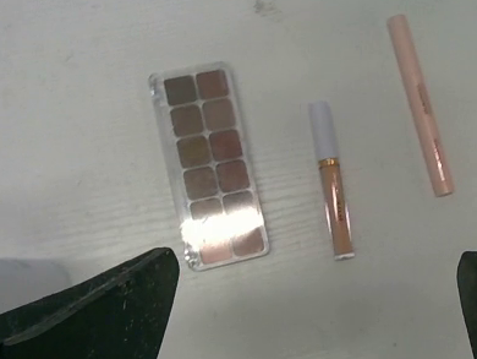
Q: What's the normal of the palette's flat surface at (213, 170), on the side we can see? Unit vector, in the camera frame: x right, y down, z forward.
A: [-0.08, -0.16, -0.98]
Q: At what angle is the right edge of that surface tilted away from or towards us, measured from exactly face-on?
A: Towards by 8°
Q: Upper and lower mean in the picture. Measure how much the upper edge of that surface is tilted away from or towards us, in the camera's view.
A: Away by 10°
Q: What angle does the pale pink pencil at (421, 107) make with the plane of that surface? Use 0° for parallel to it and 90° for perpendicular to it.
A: 0°
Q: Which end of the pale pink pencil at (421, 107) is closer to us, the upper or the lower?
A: Lower
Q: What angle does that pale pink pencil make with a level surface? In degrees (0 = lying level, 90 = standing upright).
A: 0°
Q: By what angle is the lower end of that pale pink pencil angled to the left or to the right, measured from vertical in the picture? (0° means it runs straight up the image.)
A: Right by 15°
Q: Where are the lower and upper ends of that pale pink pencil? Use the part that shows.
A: (445, 195) and (396, 16)
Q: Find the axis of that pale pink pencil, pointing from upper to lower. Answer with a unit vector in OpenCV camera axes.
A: [0.22, 0.96, -0.17]
